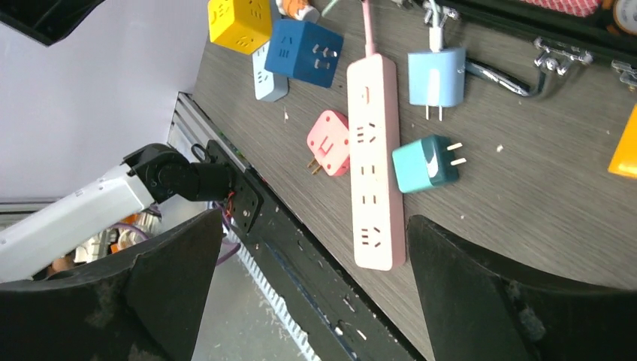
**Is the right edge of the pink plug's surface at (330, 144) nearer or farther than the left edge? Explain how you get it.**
Normal (right, down, forward): [-0.73, -0.01, -0.68]
Result: Nearer.

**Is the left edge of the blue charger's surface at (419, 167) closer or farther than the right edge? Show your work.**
Normal (right, down, forward): [-0.73, 0.00, -0.69]
Result: Farther.

